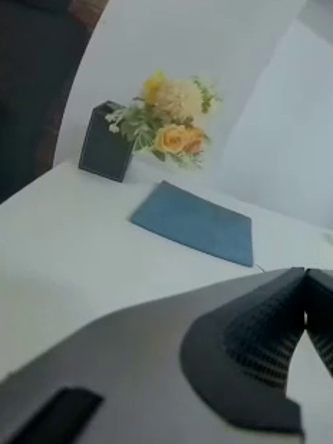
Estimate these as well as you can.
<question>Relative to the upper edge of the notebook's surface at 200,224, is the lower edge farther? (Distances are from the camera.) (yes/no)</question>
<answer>no</answer>
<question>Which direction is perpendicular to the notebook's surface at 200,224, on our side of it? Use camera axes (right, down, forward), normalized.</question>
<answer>(0.25, -0.73, -0.64)</answer>
